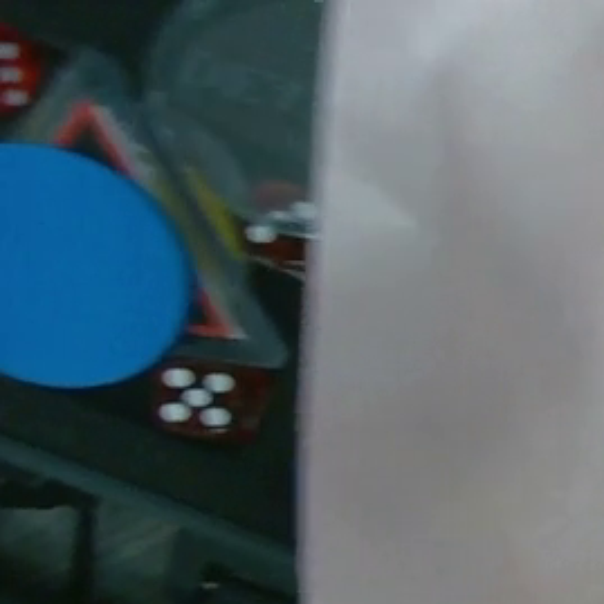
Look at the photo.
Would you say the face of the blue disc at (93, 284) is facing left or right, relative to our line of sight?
left
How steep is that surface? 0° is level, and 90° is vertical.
11°
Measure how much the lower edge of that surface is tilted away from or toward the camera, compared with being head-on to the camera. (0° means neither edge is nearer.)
2° away
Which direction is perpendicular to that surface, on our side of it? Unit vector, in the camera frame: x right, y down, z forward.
(-0.30, 0.02, -0.95)
